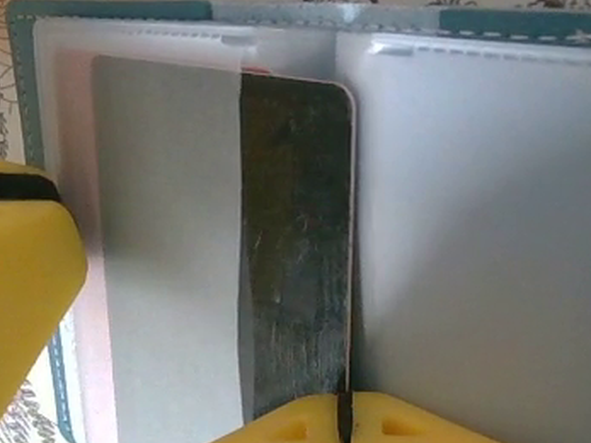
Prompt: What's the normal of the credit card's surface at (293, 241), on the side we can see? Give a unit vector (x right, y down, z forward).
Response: (-0.67, 0.25, -0.70)

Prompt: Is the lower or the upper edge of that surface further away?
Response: The lower edge.

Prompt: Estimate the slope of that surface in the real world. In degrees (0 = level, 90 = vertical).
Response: 5 degrees.

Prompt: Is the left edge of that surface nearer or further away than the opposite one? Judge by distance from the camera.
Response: Further away.

